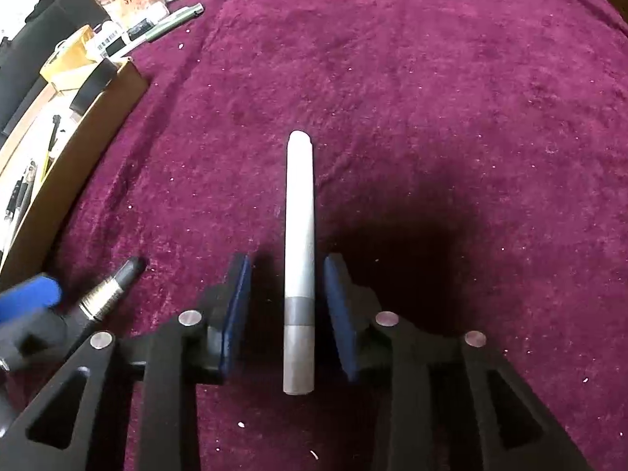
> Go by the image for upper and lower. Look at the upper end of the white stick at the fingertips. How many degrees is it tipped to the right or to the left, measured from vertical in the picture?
0 deg
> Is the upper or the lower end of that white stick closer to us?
Lower
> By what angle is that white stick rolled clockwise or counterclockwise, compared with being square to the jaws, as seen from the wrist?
CW by 2 deg
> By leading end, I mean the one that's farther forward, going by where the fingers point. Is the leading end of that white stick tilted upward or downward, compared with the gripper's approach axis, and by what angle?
Up by 46 deg
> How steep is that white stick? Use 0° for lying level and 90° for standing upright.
1 deg
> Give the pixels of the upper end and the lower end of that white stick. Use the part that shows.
(299, 130) and (297, 395)
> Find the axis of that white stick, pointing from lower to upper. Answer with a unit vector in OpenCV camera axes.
[-0.02, -0.94, 0.33]
